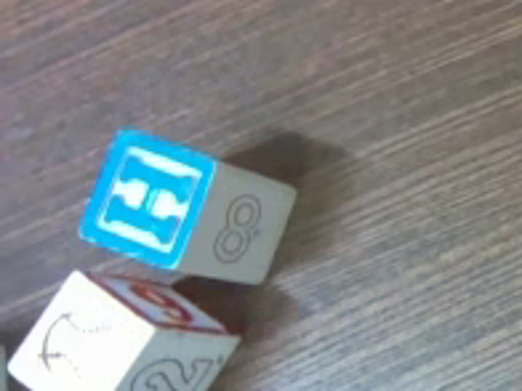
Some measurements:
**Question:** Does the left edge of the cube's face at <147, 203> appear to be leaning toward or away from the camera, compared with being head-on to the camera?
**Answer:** Away from the camera.

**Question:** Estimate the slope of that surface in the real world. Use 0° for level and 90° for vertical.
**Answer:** 1°.

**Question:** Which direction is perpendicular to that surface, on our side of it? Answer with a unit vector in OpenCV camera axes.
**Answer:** [-0.60, -0.21, -0.77]

